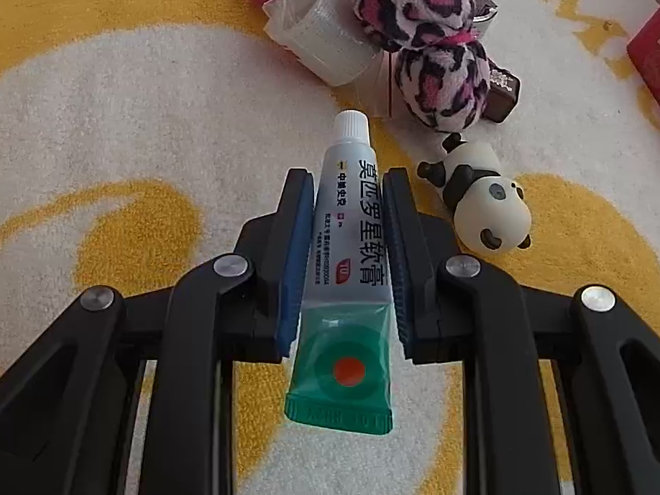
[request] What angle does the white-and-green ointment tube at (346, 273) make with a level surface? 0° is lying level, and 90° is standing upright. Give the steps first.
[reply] Ends: lower (339, 433); upper (352, 110)
Axis, upper to lower (right, down, forward): (-0.06, 0.87, -0.49)
Up: (0.23, -0.29, -0.93)
Result: 11 degrees
